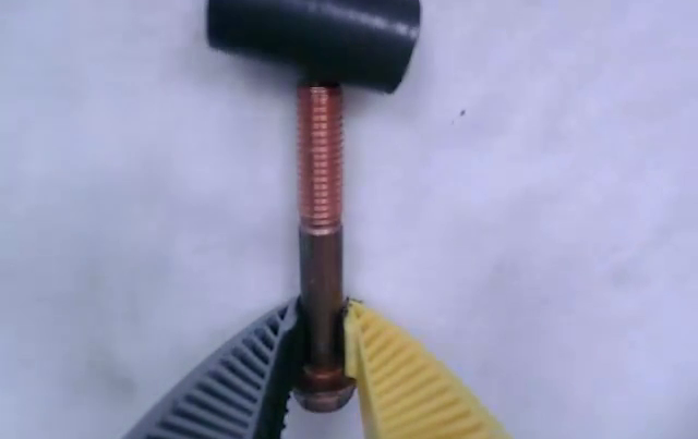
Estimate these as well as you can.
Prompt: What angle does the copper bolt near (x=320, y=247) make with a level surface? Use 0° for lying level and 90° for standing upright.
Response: 1 degree.

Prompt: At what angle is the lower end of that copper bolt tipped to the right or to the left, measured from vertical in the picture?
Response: Right by 1 degree.

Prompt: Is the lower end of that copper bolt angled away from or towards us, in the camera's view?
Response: Away.

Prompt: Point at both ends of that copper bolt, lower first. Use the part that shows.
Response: (x=324, y=411) and (x=317, y=84)

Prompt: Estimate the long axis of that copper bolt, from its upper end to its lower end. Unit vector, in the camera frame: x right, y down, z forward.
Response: x=0.00, y=0.93, z=0.36

